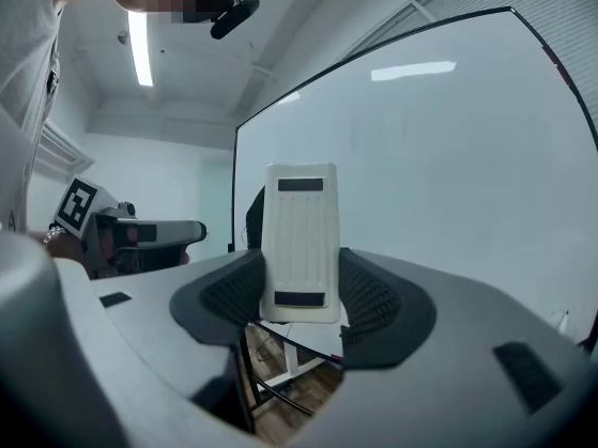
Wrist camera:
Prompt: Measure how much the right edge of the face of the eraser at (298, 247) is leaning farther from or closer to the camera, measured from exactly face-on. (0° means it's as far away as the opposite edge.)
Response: closer by 6 deg

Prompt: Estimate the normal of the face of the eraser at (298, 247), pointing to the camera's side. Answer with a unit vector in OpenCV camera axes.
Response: [-0.11, -0.06, -0.99]

